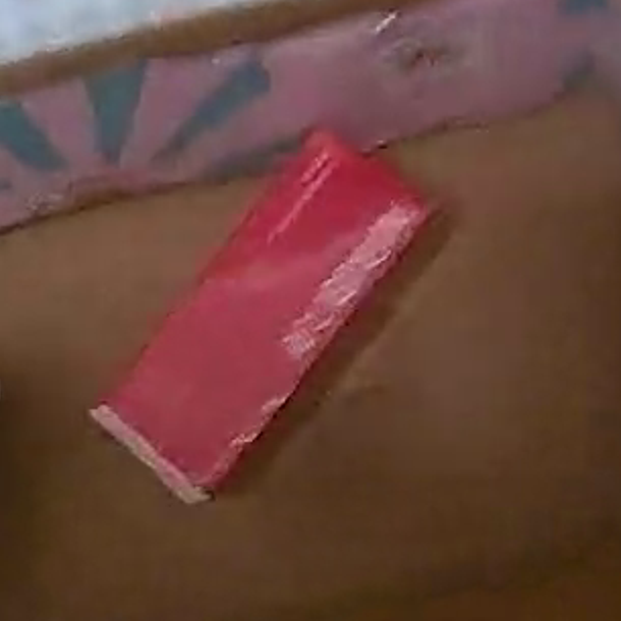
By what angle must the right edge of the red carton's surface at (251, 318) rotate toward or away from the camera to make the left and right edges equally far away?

Turn it 14 degrees away from the camera.

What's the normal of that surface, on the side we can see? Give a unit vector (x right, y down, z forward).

[-0.19, -0.10, -0.98]

